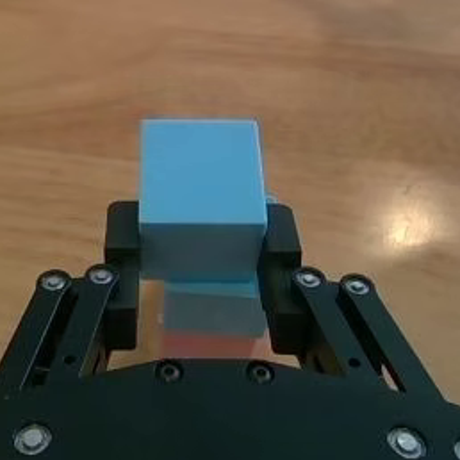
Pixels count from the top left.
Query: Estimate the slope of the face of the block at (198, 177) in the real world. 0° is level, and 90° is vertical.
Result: 7 degrees.
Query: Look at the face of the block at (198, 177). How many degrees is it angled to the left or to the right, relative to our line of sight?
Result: 2 degrees right.
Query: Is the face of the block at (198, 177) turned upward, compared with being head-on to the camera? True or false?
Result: True.
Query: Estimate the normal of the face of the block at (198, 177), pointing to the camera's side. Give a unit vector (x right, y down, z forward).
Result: [0.06, -0.56, -0.82]
